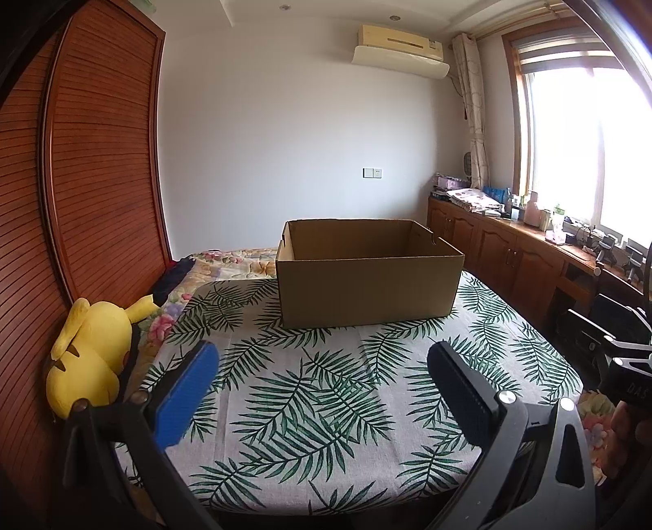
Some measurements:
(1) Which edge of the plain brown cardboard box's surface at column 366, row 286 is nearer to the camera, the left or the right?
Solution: the left edge
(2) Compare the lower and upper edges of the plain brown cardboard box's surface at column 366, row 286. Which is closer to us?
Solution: the upper edge
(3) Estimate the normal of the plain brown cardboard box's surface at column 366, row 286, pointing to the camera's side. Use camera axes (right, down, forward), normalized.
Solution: [0.09, 0.44, -0.89]
